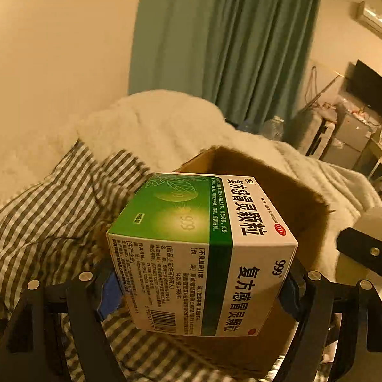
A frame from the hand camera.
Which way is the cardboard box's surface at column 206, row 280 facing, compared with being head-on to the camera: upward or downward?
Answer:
down
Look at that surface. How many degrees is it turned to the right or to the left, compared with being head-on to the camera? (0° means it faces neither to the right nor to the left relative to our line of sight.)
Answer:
0 degrees
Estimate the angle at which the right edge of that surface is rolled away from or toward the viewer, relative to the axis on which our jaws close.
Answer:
toward by 3 degrees
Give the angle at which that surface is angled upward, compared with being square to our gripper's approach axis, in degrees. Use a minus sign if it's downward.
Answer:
-3
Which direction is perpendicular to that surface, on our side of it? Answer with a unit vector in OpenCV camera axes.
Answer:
[-0.07, 0.34, -0.94]
